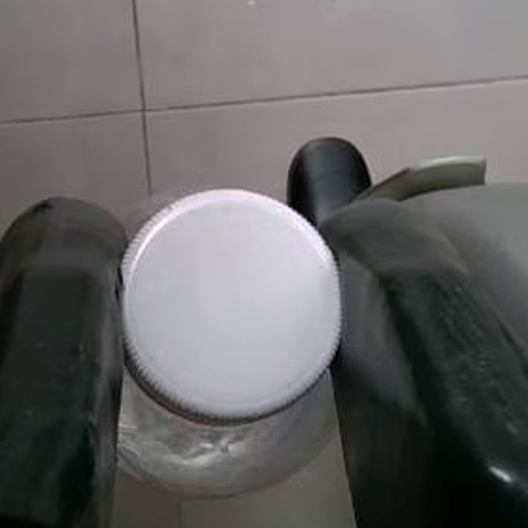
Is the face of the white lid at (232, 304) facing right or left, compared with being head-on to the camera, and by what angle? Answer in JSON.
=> {"direction": "right", "degrees": 5}
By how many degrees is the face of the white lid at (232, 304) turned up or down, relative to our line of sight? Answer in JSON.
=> {"direction": "up", "degrees": 10}
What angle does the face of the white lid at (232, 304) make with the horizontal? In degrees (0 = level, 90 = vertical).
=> 23 degrees
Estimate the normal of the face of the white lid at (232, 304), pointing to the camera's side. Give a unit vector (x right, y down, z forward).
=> [0.12, -0.22, -0.97]
